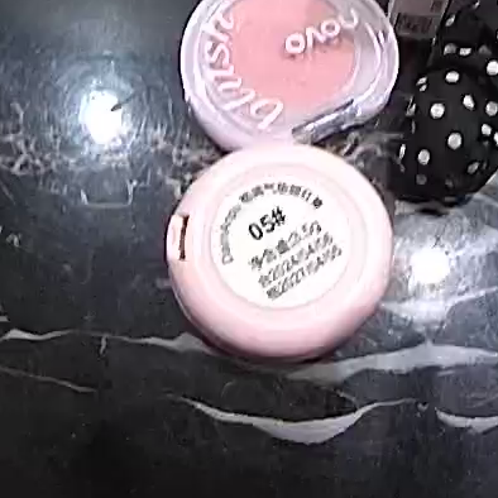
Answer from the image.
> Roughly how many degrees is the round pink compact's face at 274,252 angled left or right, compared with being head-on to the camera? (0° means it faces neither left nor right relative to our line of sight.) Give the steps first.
Normal (right, down, forward): (-0.01, -0.19, -0.98)
Result: 1° right
